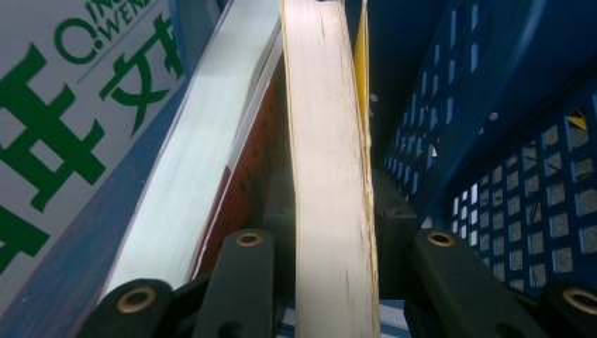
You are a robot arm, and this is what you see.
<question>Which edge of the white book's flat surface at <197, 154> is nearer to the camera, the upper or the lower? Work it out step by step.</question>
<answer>Normal (right, down, forward): (-0.02, -0.41, -0.91)
Result: Lower.</answer>
